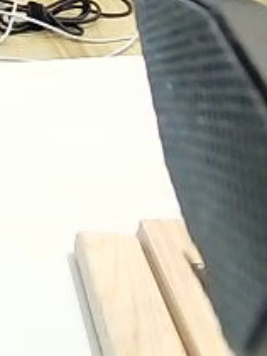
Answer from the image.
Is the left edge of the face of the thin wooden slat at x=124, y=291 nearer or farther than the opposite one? Nearer
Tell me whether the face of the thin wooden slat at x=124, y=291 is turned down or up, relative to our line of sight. Up
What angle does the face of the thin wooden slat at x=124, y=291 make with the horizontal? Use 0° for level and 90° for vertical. 1 degree
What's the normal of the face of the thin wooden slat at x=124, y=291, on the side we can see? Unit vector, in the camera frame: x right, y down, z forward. [0.15, -0.76, -0.63]
